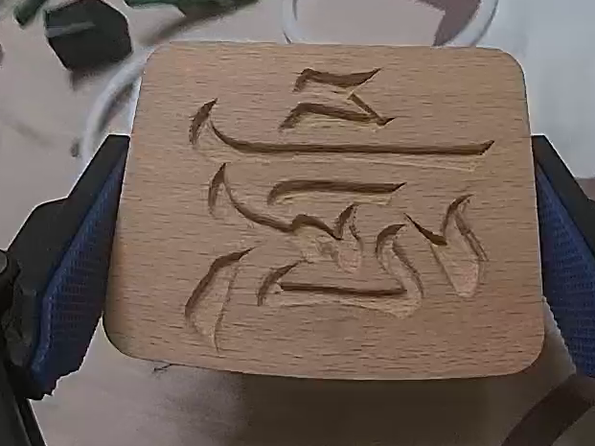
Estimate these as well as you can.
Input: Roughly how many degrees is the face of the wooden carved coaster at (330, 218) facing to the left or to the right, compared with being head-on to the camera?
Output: 3° to the left
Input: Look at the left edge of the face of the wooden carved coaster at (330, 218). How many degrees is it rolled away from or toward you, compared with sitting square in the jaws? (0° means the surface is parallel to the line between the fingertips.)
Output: 3° away from me
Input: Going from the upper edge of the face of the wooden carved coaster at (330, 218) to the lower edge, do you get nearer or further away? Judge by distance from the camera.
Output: nearer
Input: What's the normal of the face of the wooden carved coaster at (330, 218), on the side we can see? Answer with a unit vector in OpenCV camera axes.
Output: (-0.09, -0.21, -0.97)
